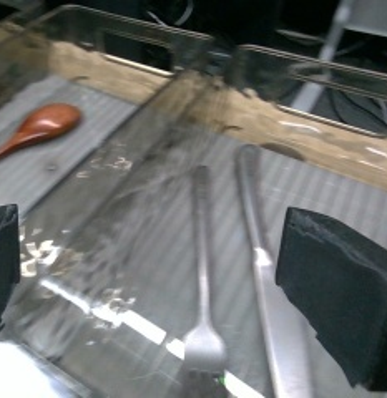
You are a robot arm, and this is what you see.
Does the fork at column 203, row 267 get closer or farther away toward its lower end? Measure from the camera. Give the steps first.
Ends: lower column 206, row 378; upper column 200, row 166
Axis, upper to lower (right, down, forward): (0.01, 0.76, -0.64)
Result: closer
